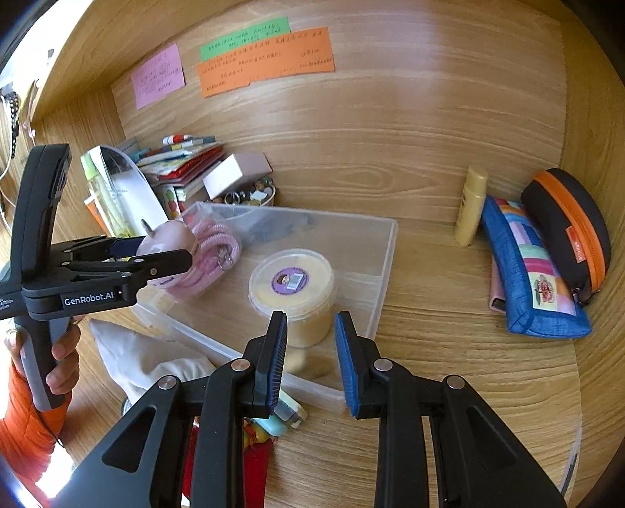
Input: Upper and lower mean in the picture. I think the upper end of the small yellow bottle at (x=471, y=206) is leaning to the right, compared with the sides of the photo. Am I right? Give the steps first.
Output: Ends: upper (x=479, y=166); lower (x=461, y=245)
Result: yes
